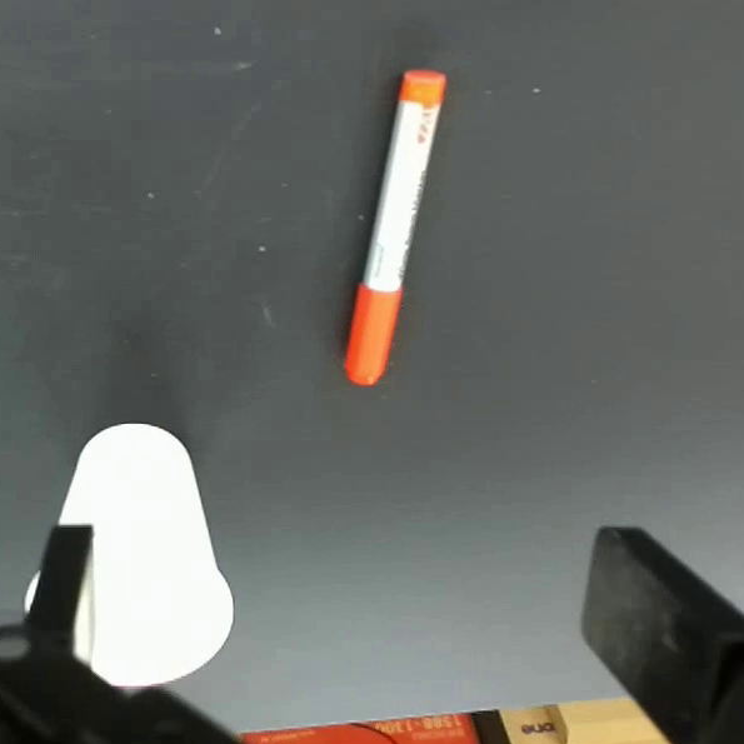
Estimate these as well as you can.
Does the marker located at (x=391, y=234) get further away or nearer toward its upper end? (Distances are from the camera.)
nearer
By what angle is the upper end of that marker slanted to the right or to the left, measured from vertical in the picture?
right by 12 degrees
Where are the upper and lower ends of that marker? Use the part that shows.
(x=426, y=70) and (x=360, y=384)
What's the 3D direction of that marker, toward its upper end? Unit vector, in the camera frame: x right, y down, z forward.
(0.17, -0.87, -0.47)
